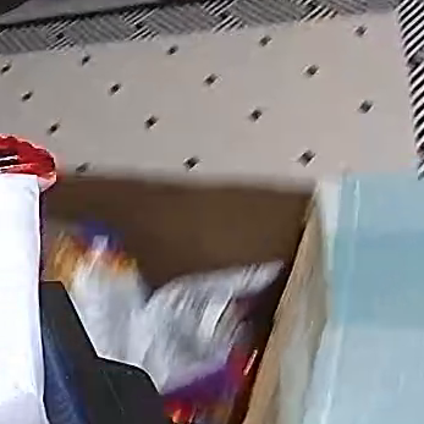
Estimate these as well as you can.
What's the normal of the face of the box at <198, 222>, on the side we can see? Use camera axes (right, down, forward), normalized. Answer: [-0.32, 0.56, -0.76]
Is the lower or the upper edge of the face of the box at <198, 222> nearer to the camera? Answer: The upper edge.
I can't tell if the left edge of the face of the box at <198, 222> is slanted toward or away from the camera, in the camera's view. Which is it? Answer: Away.
